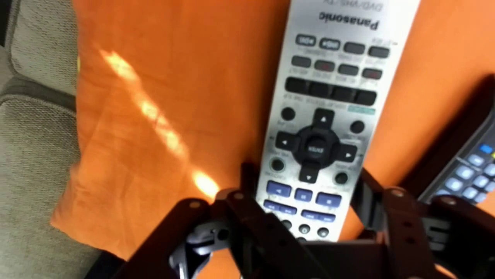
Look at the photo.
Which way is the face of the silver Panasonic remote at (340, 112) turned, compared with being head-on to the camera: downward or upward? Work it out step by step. Normal (right, down, forward): (-0.12, 0.33, -0.94)
Result: downward
